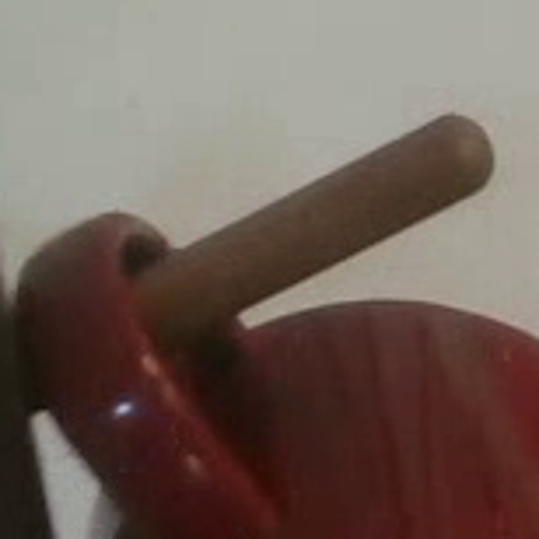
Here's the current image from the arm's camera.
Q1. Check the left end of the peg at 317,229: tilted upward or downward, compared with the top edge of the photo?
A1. down

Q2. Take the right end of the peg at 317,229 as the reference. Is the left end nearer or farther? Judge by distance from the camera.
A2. farther

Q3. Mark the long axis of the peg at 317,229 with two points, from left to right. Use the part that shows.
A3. 145,321 and 487,137

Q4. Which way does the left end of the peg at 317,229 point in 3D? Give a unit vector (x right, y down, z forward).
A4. (-0.86, 0.47, 0.22)

